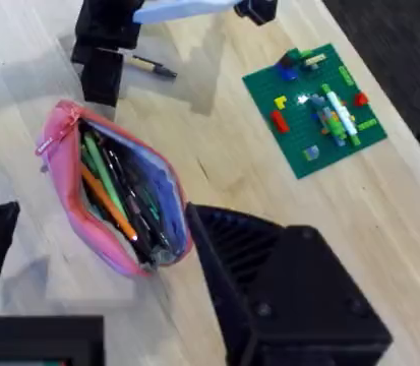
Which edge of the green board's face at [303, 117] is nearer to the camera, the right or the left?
The left edge.
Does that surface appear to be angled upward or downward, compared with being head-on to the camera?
Upward.
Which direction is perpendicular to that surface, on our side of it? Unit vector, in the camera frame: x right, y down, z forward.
[0.38, -0.21, -0.90]
